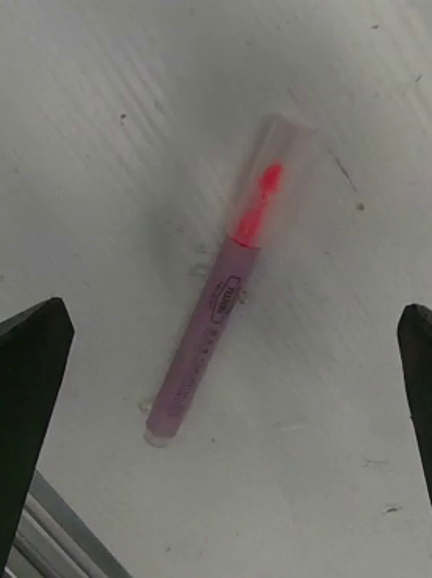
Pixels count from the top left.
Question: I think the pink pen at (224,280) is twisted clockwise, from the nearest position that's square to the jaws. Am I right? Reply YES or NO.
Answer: YES

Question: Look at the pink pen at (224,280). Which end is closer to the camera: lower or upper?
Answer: upper

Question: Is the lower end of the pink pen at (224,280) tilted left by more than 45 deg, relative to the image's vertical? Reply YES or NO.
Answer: NO

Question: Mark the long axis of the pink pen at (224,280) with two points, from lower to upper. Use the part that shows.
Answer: (156,446) and (290,121)

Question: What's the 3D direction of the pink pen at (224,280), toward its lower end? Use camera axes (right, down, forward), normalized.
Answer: x=-0.35, y=0.84, z=0.41

